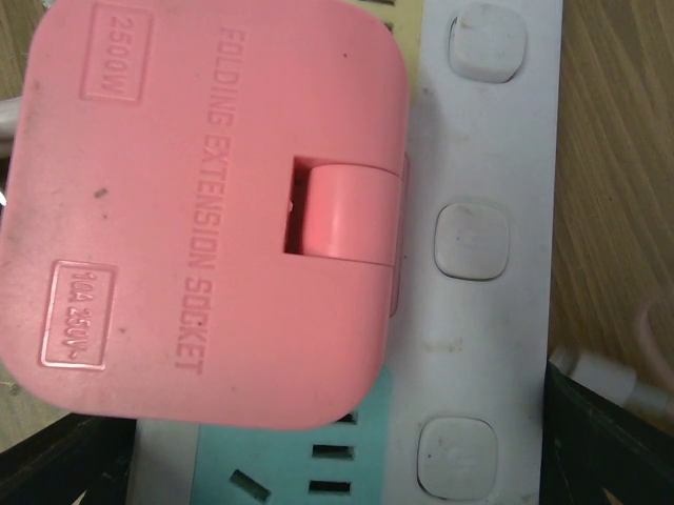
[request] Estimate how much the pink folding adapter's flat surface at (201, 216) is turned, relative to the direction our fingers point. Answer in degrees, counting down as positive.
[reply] -30
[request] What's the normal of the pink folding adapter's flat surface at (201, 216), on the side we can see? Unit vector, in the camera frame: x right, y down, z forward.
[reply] x=0.12, y=-0.07, z=-0.99
